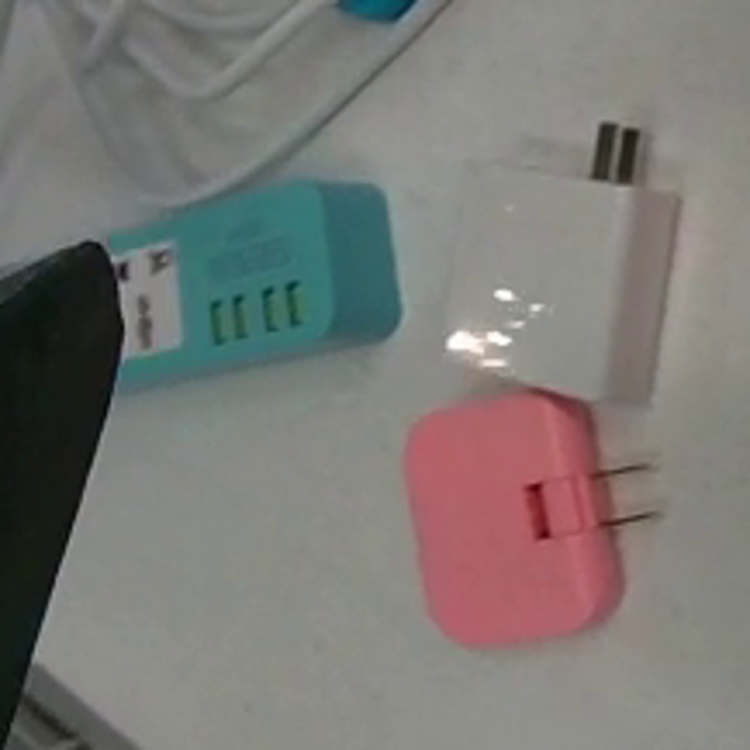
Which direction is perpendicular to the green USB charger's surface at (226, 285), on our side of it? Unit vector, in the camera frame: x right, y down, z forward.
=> (-0.63, 0.03, -0.77)
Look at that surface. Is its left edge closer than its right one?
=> No
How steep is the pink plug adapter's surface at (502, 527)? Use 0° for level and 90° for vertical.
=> 1°
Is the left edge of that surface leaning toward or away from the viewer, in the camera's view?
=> Away from the viewer
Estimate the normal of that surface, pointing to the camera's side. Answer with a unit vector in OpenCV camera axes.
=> (-0.62, 0.04, -0.79)
